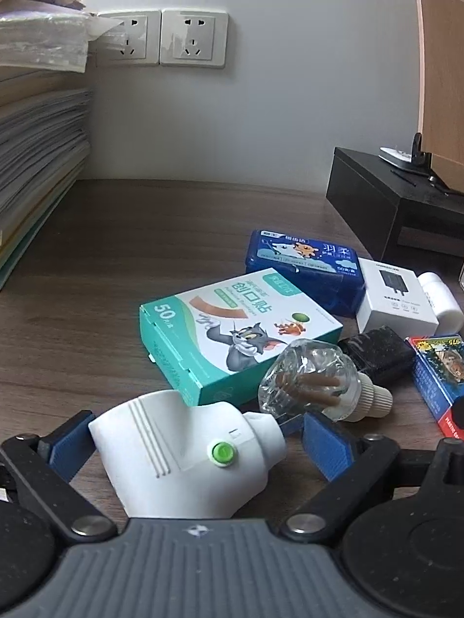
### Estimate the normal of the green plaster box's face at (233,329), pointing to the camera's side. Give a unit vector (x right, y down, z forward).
x=0.12, y=-0.78, z=-0.61

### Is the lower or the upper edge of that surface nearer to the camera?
The lower edge

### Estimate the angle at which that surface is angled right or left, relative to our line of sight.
11 deg right

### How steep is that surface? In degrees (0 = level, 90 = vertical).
0 deg

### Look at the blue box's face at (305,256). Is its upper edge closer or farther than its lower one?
Farther

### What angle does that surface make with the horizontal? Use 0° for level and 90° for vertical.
0 deg

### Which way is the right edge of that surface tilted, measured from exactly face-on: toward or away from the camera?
Away from the camera

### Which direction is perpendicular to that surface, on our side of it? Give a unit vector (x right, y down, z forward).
x=0.11, y=-0.79, z=-0.61

